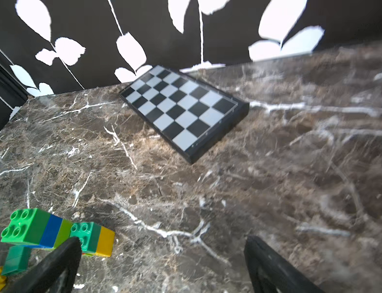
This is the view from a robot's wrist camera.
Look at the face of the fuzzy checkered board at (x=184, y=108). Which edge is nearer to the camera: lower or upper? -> Lower
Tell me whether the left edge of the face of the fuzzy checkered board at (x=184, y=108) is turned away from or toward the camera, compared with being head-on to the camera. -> Away
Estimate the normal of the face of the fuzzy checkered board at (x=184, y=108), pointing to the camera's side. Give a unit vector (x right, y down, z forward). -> [-0.14, -0.58, -0.80]
